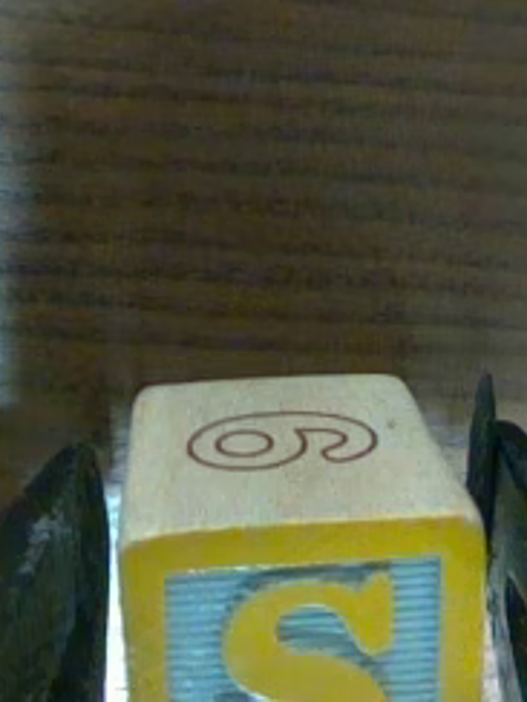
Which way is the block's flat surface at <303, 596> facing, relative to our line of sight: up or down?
down

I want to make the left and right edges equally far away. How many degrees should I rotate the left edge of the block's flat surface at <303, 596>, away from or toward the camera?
turn it 7° away from the camera

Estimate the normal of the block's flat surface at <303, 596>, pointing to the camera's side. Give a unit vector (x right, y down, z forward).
(0.07, 0.24, -0.97)

